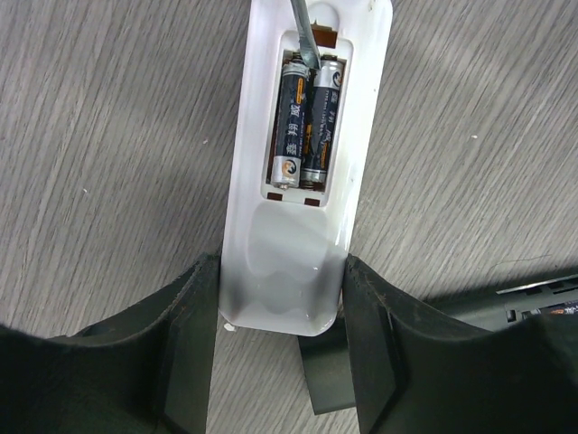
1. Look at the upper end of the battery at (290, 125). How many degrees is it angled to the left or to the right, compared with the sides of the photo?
5° right
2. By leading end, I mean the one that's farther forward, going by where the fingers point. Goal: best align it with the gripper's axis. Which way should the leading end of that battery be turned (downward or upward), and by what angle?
Turn it 48° down
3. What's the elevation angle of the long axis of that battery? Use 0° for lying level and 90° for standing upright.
3°
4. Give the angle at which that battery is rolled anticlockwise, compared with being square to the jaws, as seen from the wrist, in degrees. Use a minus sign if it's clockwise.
-7
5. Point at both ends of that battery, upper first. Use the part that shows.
(296, 57) and (284, 188)
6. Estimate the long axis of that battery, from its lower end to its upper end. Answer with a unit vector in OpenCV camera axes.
(0.10, -0.99, -0.14)
